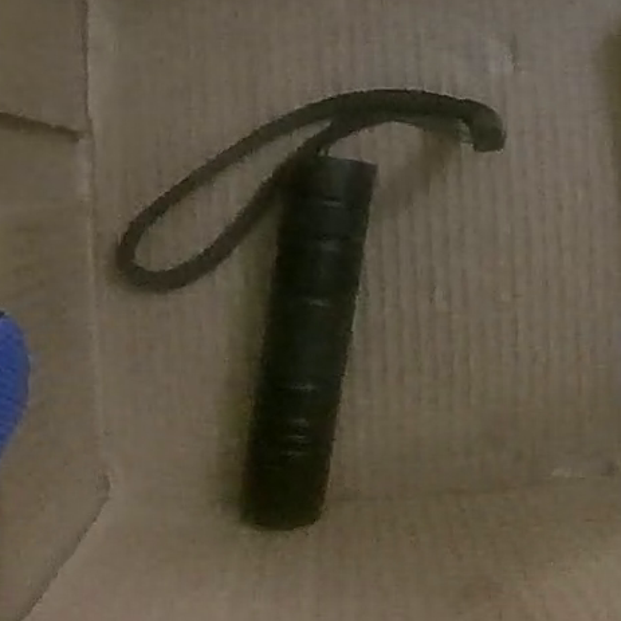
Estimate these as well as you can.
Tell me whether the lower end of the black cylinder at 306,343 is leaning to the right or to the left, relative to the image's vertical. Left
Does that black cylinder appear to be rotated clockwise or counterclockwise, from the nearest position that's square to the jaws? CW
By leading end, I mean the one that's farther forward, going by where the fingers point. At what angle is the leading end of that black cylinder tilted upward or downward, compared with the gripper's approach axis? Up by 66 degrees
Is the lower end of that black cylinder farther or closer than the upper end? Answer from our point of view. Farther
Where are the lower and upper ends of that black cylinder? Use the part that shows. 269,528 and 342,157
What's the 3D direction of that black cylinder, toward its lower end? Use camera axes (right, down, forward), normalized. [-0.19, 0.97, 0.11]
